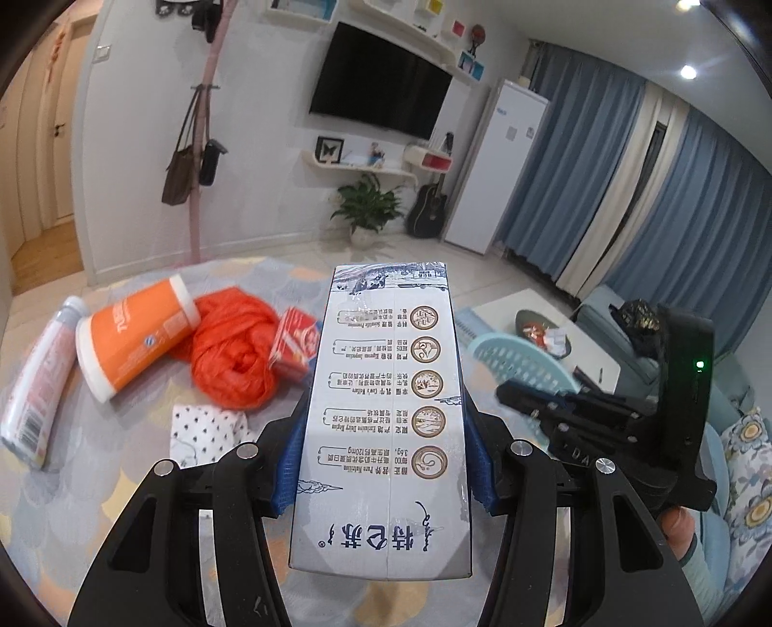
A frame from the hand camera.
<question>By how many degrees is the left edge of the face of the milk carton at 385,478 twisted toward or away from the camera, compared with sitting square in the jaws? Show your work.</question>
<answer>Normal (right, down, forward): x=-0.04, y=-0.59, z=-0.81
Line between the fingertips: x=1.00, y=0.01, z=0.01
Result: 3° away</answer>
